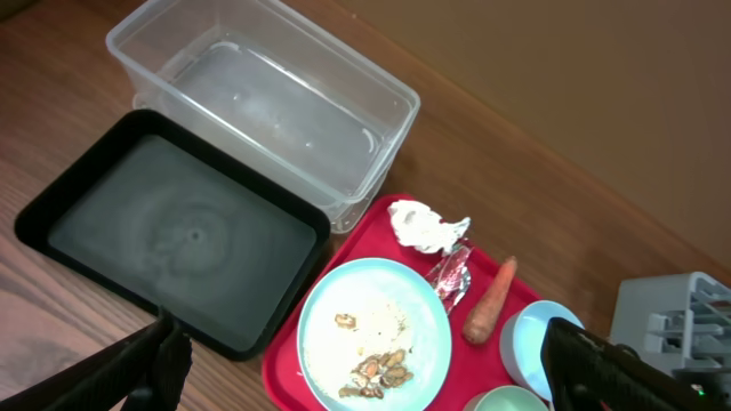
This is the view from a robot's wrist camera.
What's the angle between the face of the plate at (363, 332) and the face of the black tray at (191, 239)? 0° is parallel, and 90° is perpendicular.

1°

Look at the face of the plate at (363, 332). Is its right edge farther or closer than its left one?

farther

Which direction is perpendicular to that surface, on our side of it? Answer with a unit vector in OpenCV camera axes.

(0.27, -0.35, -0.90)

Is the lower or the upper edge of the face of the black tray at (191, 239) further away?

the upper edge

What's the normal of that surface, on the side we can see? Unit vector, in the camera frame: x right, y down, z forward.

(0.27, -0.36, -0.89)

